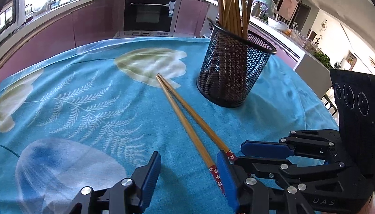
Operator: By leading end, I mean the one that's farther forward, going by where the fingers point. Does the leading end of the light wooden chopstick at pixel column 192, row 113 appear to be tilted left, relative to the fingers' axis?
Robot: yep
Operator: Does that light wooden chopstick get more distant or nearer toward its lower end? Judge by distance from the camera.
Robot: nearer
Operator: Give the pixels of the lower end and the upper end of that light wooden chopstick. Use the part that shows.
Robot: column 227, row 152 and column 157, row 74
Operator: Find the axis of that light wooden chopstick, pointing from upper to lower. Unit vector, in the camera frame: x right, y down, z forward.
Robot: (0.60, 0.66, -0.45)
